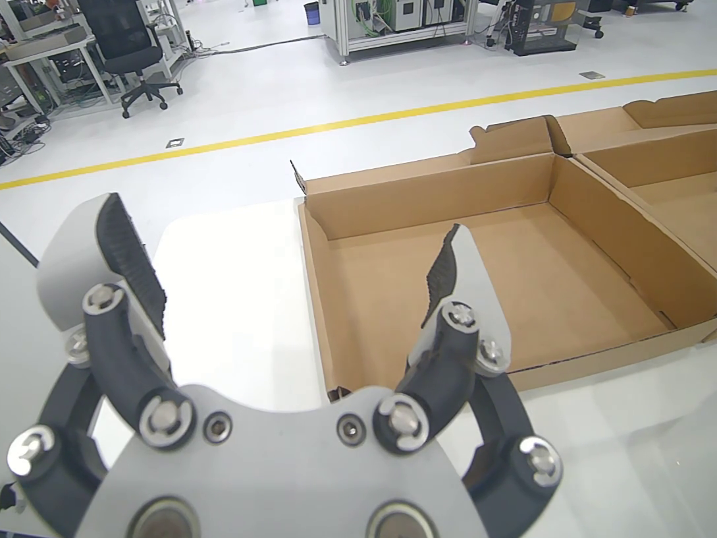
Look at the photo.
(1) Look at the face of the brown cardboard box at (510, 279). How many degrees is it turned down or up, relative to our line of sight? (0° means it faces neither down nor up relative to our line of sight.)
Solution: Up by 40 deg.
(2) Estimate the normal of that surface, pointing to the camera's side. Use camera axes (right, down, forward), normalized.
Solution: [-0.02, -0.63, -0.78]
